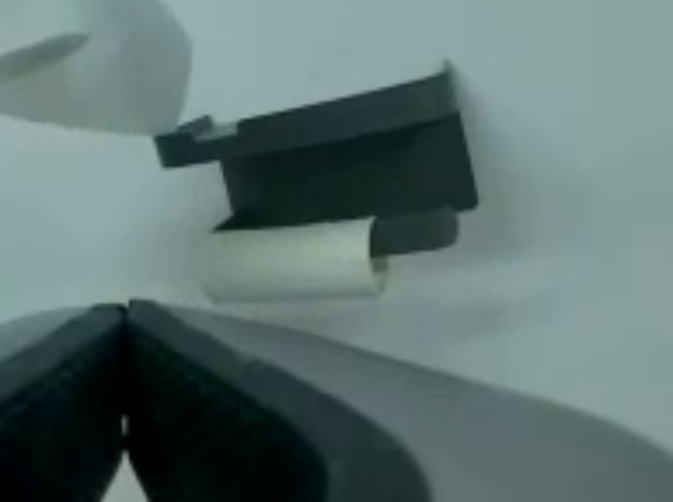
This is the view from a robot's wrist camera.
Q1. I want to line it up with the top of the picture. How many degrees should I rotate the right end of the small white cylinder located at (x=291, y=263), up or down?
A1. Turn it 4 deg down.

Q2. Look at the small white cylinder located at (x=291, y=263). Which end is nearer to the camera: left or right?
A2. Right.

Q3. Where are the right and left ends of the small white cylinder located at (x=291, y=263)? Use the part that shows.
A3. (x=384, y=254) and (x=200, y=268)

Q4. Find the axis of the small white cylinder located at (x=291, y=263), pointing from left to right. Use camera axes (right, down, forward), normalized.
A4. [0.95, -0.10, -0.30]

